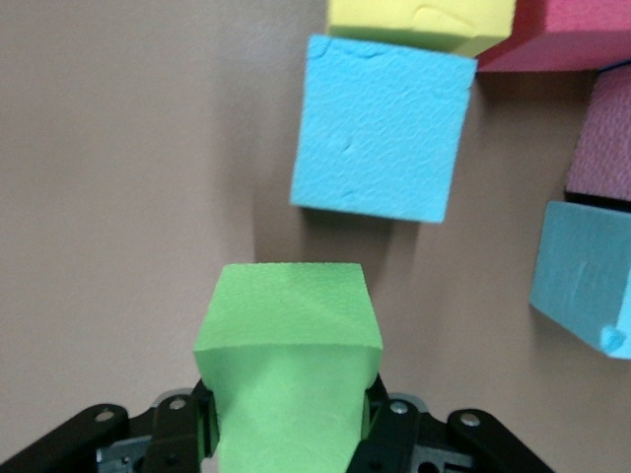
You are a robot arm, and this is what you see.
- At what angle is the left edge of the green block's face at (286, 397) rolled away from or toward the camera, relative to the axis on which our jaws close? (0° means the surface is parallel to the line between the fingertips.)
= Toward by 1°
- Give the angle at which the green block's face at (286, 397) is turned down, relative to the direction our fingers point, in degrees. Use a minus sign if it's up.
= 16
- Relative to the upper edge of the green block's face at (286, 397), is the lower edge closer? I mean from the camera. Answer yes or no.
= No
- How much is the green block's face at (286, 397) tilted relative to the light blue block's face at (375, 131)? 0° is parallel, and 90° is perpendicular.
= 8°
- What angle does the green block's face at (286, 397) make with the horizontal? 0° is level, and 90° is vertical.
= 9°
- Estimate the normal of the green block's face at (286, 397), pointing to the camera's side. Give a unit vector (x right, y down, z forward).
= [0.02, 0.35, -0.94]
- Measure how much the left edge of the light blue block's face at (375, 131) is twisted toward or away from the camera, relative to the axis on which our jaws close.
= 0°
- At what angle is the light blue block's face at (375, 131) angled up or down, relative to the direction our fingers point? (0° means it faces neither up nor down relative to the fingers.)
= Down by 8°
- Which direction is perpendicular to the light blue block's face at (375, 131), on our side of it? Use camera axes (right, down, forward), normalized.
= [0.00, 0.21, -0.98]
